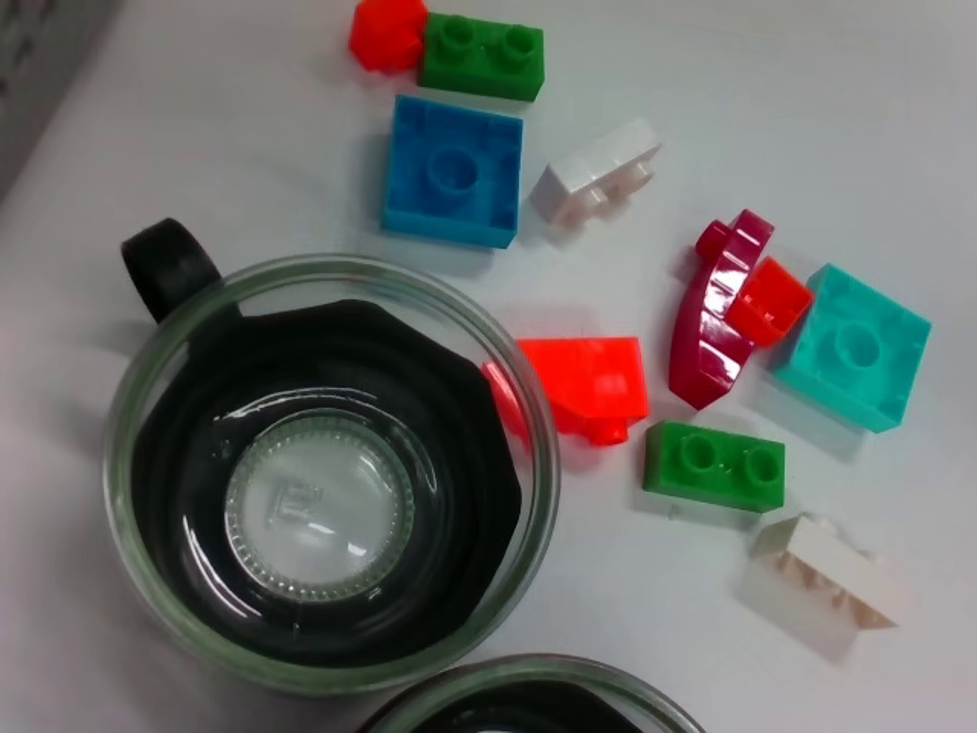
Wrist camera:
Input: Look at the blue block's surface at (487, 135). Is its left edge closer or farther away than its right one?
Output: closer
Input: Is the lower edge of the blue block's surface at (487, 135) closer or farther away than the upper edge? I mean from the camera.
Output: closer
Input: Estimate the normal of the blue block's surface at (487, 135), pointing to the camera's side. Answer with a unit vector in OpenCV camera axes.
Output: x=0.22, y=-0.28, z=-0.93
